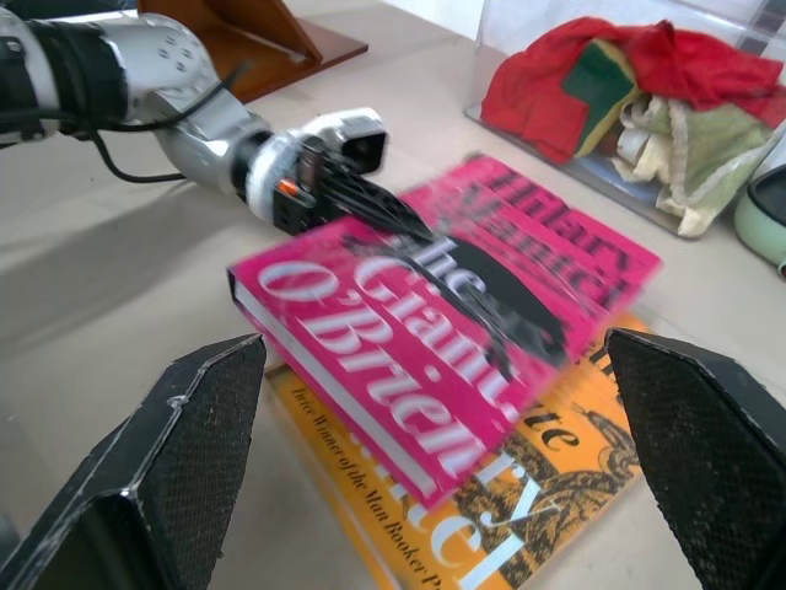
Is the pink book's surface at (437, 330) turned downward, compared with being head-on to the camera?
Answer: nope
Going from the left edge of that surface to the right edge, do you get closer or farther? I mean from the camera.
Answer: farther
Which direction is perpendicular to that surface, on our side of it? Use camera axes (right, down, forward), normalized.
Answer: x=0.17, y=-0.66, z=-0.73
